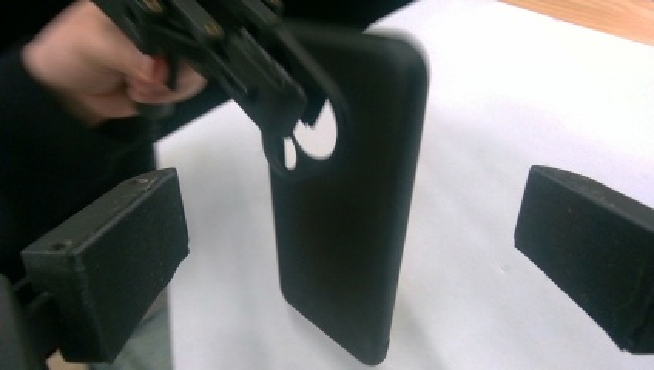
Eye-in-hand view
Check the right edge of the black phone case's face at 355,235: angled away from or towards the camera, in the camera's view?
Towards the camera
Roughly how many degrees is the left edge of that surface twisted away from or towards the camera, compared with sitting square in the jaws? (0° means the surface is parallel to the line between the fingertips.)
Away from the camera by 41 degrees
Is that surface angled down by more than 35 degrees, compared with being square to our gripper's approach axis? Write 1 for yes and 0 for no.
0
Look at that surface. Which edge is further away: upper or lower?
The lower edge
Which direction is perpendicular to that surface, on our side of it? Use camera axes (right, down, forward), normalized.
x=-0.66, y=0.40, z=-0.64
